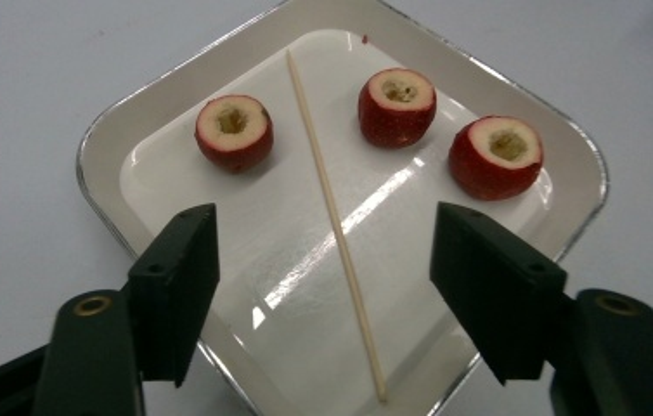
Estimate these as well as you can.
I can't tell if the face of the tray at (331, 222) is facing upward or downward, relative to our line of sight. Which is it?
upward
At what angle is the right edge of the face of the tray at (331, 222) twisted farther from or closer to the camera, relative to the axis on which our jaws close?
1° closer to the camera
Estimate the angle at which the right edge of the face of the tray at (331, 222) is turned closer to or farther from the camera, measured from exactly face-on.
6° farther from the camera
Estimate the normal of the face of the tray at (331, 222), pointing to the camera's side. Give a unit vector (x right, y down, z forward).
x=0.08, y=-0.44, z=-0.89
